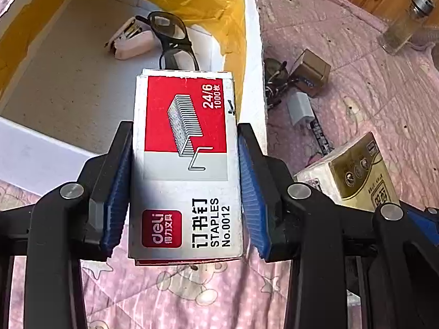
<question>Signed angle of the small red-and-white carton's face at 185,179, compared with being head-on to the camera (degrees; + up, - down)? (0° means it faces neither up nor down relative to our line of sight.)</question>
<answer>7</answer>
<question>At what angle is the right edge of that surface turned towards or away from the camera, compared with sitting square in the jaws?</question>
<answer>away by 3 degrees</answer>
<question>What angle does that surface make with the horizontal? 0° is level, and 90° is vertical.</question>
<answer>22 degrees</answer>
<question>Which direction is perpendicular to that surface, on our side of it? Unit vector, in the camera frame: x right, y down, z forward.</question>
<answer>x=0.18, y=-0.17, z=-0.97</answer>
